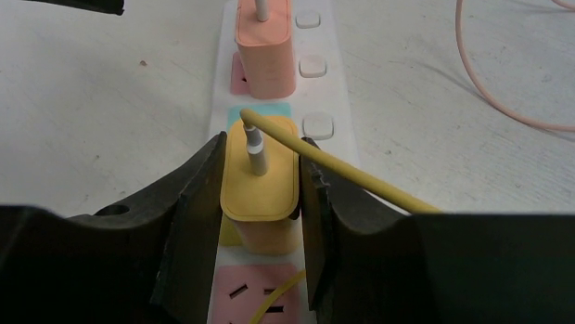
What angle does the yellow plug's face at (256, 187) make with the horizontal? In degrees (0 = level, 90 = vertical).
2°
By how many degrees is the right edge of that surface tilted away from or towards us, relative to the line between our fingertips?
towards us by 4°
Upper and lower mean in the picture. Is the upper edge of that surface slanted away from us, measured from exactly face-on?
yes
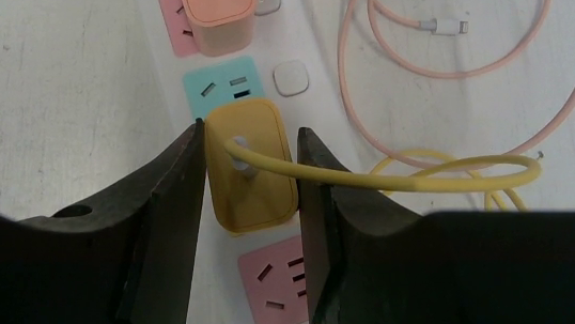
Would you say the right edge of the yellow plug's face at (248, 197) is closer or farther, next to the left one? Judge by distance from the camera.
closer
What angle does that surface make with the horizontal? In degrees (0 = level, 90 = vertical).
13°
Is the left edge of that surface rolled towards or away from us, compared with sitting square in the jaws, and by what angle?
away from us by 8°
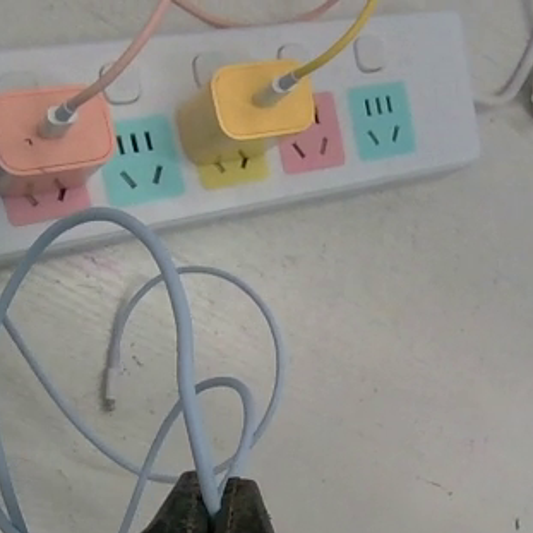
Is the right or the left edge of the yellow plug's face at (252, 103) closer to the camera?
the left edge
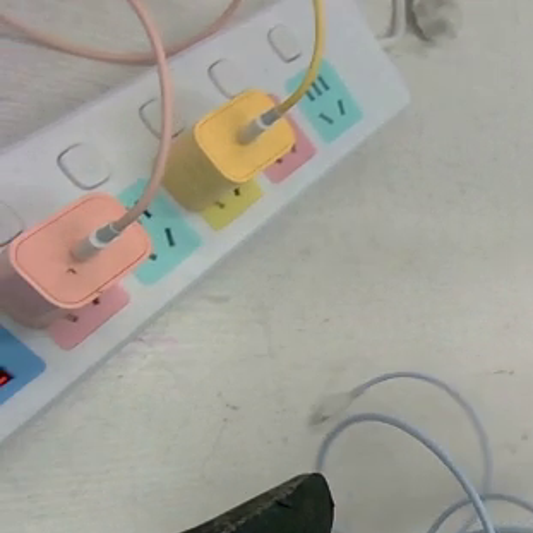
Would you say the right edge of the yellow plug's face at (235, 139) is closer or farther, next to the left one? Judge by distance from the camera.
farther
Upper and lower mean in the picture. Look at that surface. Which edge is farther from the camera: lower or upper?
the upper edge
